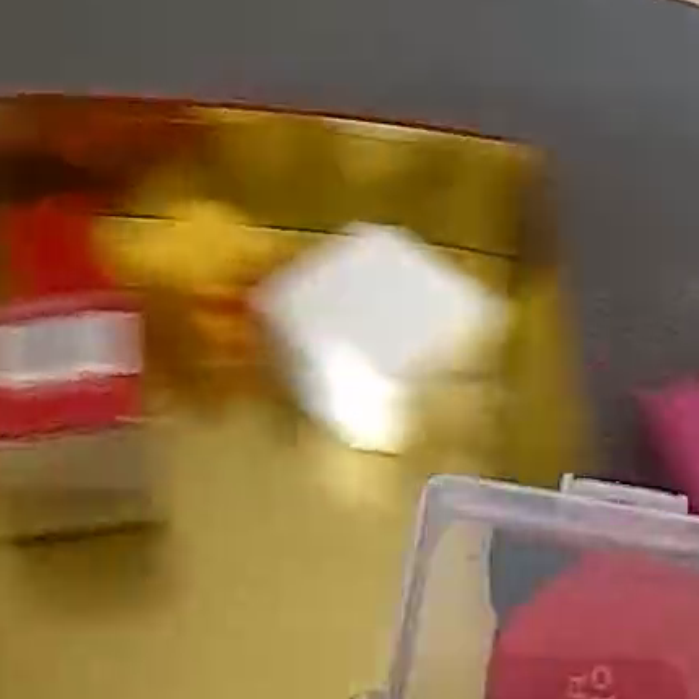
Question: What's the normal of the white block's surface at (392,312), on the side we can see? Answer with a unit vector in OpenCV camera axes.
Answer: [0.05, -0.61, -0.79]

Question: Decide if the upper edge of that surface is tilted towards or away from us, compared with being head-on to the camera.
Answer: Away.

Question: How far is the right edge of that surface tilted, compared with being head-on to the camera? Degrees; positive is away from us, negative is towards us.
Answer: 7

